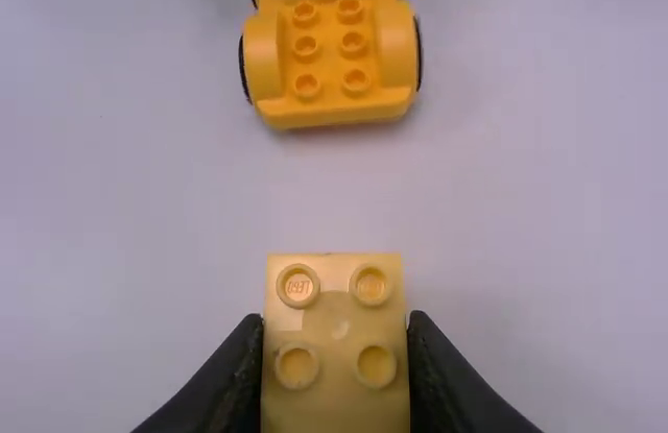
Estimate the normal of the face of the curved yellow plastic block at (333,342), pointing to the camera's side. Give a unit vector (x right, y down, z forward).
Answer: [0.00, -0.26, -0.96]
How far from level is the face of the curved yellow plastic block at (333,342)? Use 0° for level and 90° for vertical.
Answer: 6°
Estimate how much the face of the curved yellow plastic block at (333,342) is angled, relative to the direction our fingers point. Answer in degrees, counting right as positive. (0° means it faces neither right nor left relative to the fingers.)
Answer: 1
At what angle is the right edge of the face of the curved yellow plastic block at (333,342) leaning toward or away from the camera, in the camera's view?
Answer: 0°
